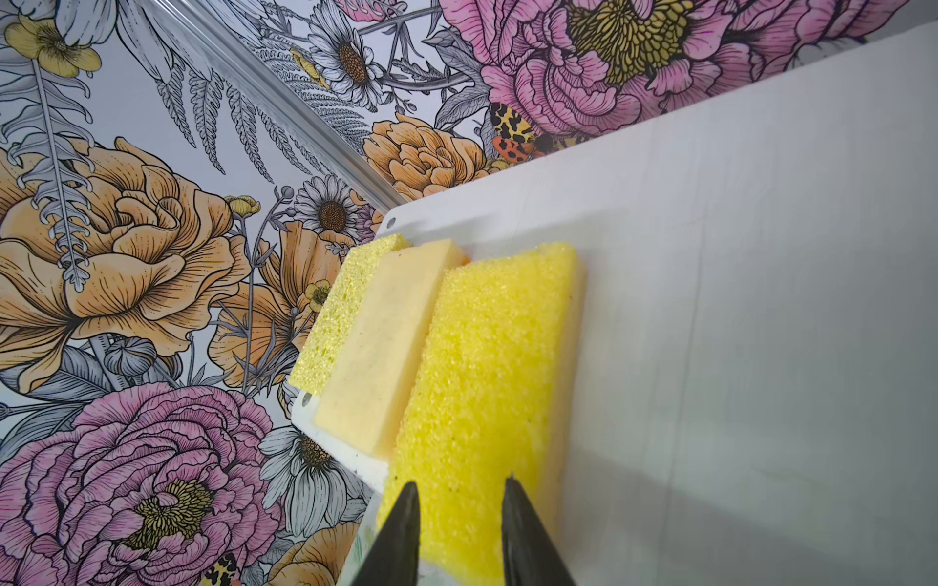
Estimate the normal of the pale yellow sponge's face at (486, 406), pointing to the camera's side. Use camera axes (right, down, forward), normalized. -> x=-0.58, y=-0.50, z=-0.65
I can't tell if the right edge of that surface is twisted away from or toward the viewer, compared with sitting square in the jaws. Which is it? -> Toward.
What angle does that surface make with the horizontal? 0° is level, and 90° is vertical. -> 3 deg.
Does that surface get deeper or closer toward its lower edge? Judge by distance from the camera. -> Closer.
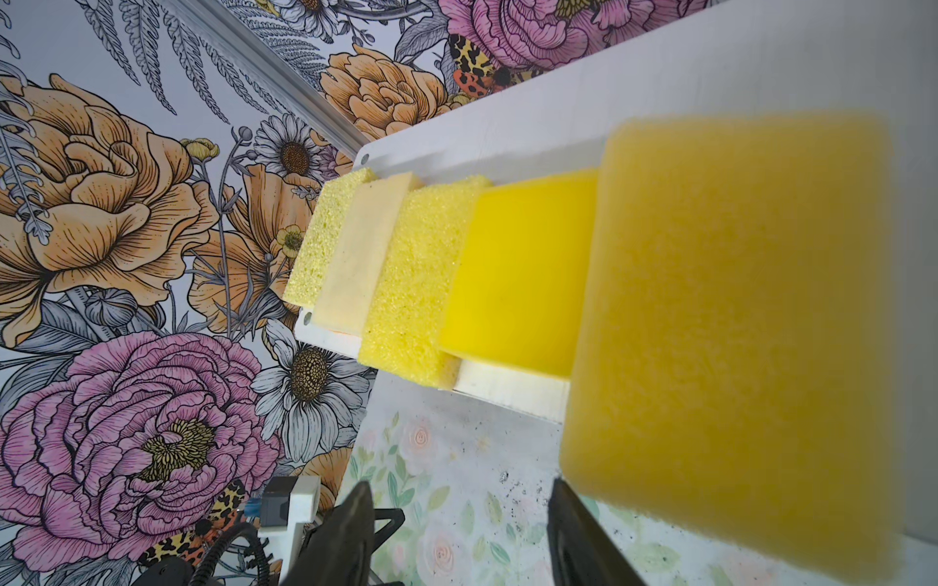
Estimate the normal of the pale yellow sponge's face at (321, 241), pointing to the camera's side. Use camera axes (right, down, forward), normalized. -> x=-0.57, y=-0.35, z=-0.74
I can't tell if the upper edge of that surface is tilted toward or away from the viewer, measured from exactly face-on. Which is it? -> Away.
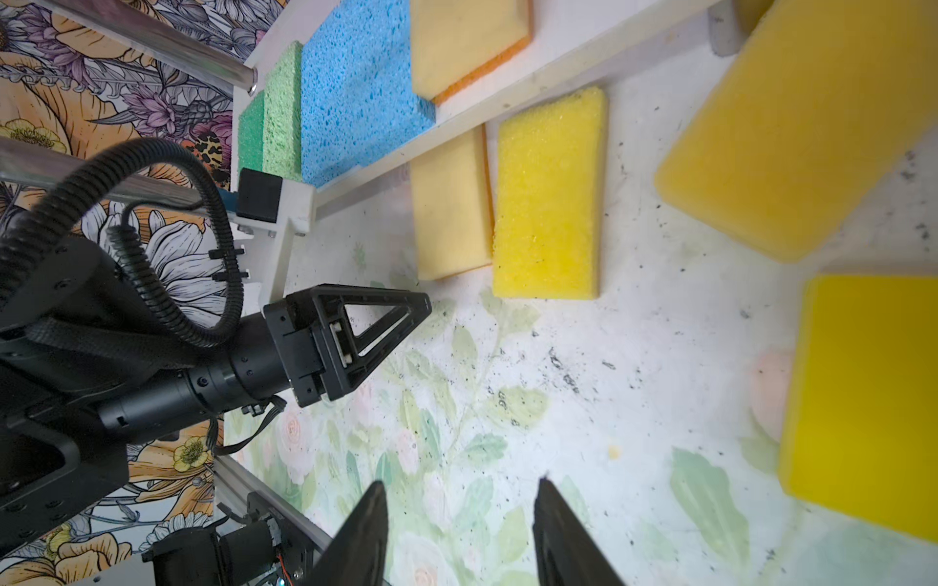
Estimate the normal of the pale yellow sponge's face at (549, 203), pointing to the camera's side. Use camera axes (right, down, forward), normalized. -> x=-0.64, y=-0.07, z=-0.77
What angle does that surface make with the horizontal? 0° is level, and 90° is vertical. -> 2 deg.
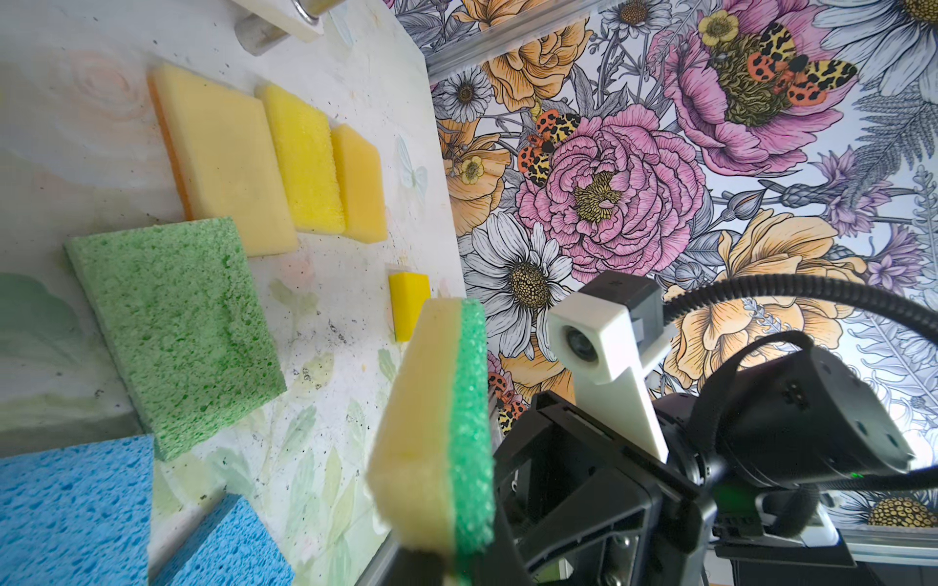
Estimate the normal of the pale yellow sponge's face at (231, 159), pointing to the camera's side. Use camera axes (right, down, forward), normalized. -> x=0.93, y=-0.14, z=-0.35
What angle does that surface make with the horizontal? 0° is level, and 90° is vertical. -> 2 deg.
